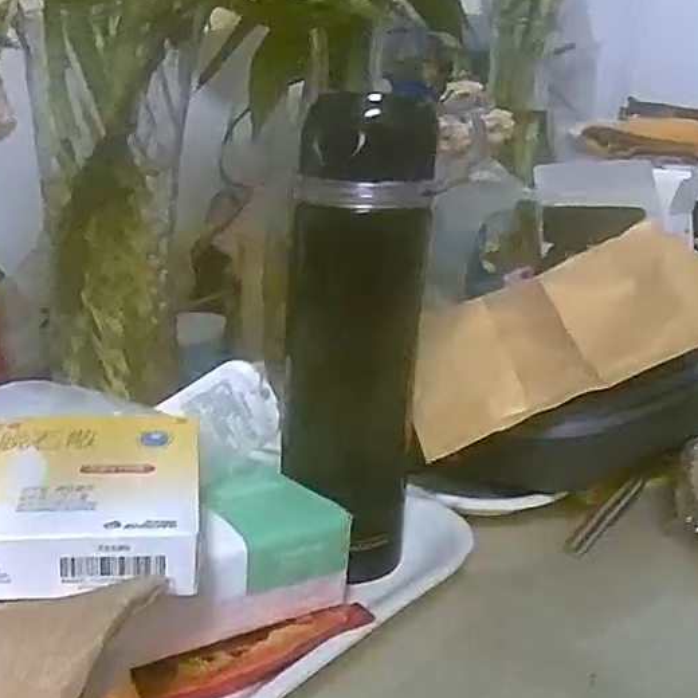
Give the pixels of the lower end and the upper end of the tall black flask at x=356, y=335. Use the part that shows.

x=362, y=581 and x=359, y=92

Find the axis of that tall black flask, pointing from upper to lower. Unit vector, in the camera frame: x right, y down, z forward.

[0.03, 0.96, 0.26]

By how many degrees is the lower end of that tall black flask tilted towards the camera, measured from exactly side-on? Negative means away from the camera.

-15

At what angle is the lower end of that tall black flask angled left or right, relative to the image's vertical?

0 degrees

